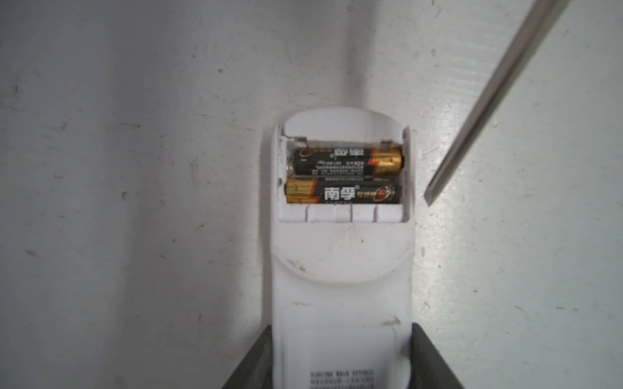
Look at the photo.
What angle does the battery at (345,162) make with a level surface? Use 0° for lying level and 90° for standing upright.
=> 2 deg
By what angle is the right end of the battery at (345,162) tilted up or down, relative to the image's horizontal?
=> 0 deg
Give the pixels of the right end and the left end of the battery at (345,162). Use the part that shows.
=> (403,162) and (289,162)
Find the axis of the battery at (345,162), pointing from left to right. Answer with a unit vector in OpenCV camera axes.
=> (0.99, 0.00, -0.12)
